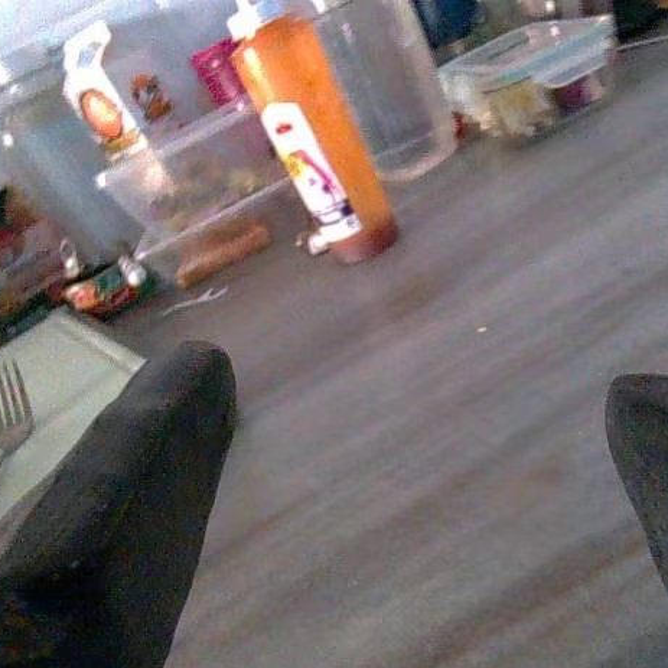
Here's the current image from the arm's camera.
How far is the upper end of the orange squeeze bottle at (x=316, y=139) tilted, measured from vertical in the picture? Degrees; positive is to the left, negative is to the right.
25

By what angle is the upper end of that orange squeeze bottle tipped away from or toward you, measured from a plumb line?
away by 2 degrees

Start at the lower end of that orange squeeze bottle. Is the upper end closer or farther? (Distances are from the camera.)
closer

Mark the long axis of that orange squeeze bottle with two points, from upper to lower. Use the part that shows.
(x=254, y=4) and (x=370, y=257)

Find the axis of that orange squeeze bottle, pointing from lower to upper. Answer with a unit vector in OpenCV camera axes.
[-0.42, -0.80, -0.42]

